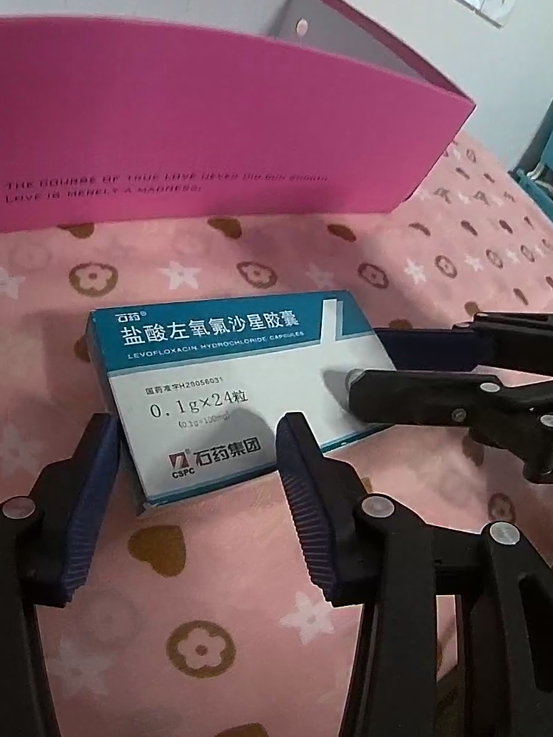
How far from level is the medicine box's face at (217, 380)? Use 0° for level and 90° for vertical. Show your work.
Normal (right, down, forward): [0.42, -0.46, -0.78]
Up: [0.38, -0.50, -0.78]
Result: 3°

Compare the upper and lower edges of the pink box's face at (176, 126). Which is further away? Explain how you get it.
Normal (right, down, forward): [0.39, 0.87, -0.31]
Result: the lower edge

